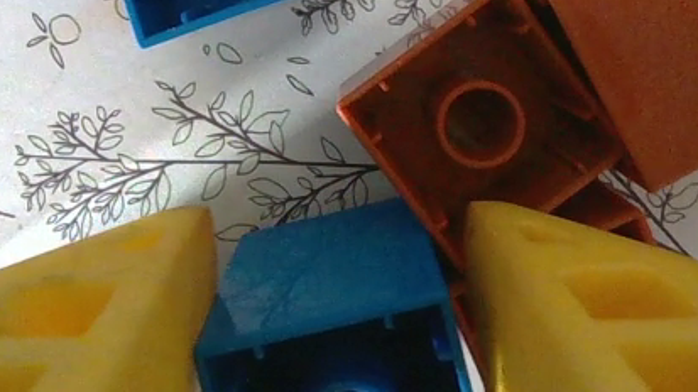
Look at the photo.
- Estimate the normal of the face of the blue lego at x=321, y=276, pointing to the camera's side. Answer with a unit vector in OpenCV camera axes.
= x=-0.23, y=-0.94, z=-0.24
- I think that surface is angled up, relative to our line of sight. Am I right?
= Yes
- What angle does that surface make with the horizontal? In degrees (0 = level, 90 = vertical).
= 87°
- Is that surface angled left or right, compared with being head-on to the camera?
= Left
